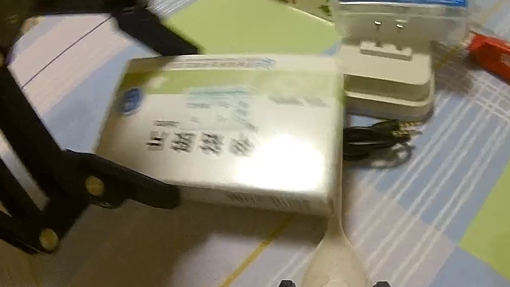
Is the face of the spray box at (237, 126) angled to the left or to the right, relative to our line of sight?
Left
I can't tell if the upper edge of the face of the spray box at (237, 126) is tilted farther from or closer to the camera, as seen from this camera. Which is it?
Farther
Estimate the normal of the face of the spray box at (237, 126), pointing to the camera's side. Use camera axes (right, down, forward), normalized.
x=-0.21, y=-0.42, z=-0.88
